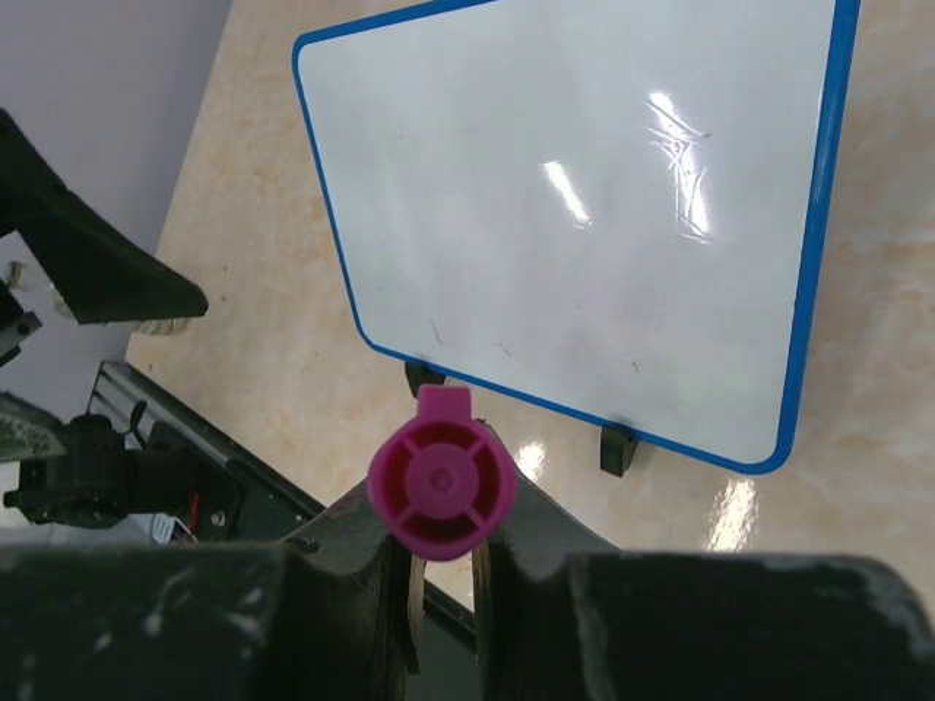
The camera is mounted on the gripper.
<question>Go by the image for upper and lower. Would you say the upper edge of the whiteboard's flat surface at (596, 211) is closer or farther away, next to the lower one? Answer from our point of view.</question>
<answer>Closer</answer>
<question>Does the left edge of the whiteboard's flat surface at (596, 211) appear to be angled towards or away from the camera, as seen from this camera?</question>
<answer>Away</answer>
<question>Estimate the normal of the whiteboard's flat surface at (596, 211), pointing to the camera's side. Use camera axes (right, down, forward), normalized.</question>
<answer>(-0.66, 0.41, -0.63)</answer>
